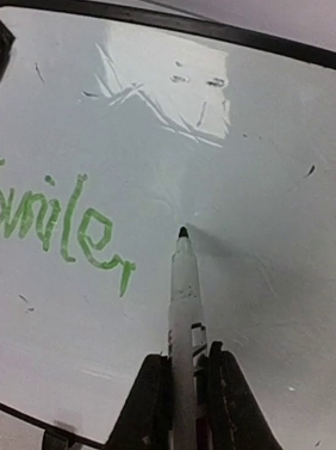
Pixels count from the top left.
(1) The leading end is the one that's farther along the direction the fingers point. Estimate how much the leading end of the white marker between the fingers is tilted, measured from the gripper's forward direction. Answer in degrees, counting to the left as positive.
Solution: 1
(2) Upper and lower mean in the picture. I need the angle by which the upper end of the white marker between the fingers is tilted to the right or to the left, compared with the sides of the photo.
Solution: Left by 2°.
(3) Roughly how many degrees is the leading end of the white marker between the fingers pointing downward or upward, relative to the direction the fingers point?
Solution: Down by 6°.
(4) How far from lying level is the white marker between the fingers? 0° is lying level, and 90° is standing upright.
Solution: 26°.
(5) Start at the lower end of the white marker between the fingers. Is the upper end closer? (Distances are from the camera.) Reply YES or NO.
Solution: NO
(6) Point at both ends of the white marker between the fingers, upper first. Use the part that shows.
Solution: (183, 227) and (191, 449)
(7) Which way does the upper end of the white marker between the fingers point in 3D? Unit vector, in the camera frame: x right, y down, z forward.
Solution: [0.02, -0.48, 0.88]
